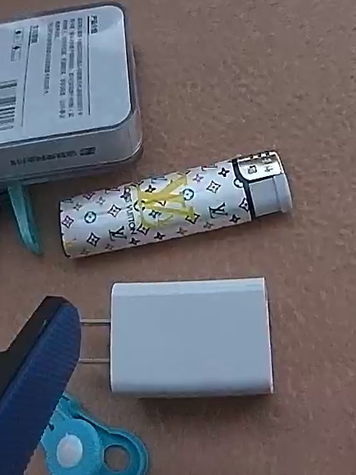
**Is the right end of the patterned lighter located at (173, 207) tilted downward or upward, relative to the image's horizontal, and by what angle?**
up by 14 degrees

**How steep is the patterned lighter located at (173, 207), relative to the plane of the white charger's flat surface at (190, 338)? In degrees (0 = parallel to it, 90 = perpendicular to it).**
2 degrees

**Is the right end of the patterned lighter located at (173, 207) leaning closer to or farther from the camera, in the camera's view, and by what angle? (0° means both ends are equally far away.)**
closer by 8 degrees

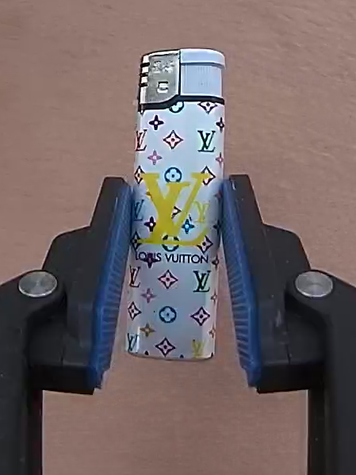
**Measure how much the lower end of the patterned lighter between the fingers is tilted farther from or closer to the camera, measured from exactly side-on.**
0 degrees

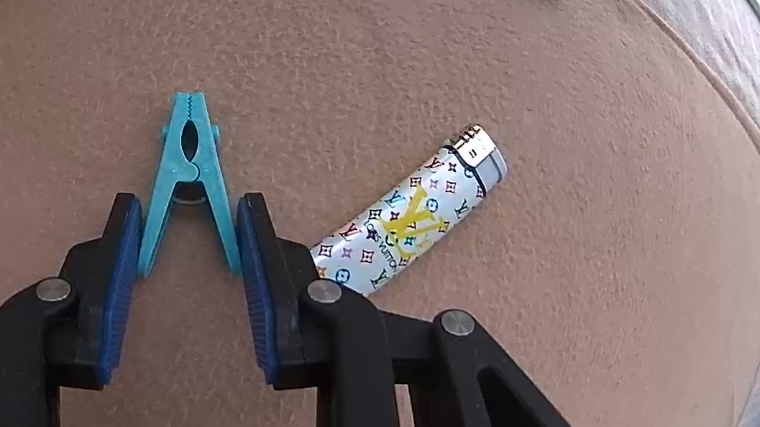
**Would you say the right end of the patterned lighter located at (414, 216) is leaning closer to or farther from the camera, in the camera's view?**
farther

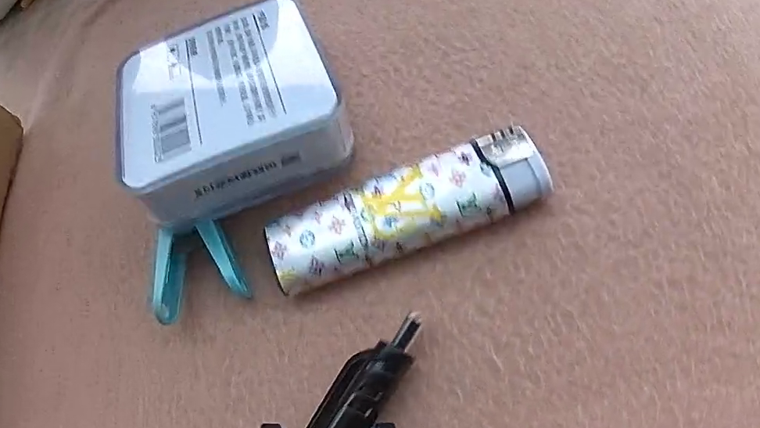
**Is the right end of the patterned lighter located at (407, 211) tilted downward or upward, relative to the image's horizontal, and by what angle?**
up by 22 degrees

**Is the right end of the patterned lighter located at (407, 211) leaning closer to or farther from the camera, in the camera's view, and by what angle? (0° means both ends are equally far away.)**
0 degrees

